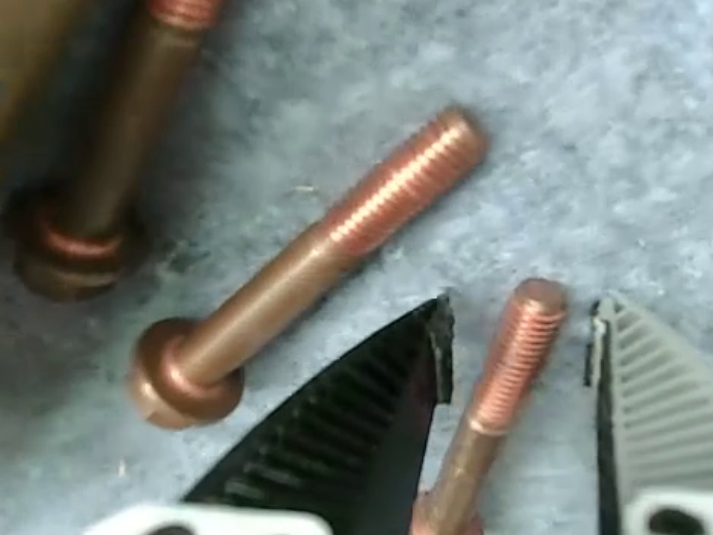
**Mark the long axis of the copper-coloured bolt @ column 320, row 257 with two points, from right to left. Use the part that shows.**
column 474, row 122 and column 142, row 414

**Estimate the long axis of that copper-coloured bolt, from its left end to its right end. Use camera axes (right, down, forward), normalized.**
(0.66, -0.57, -0.49)

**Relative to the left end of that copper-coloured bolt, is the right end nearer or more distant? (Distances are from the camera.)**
Nearer.

